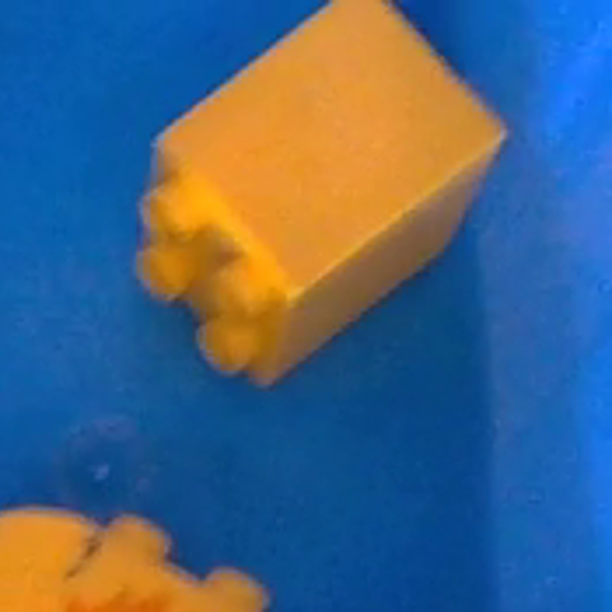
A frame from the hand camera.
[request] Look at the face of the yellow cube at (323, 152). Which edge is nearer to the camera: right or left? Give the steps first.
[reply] Normal (right, down, forward): (0.15, -0.42, -0.90)
Result: Left
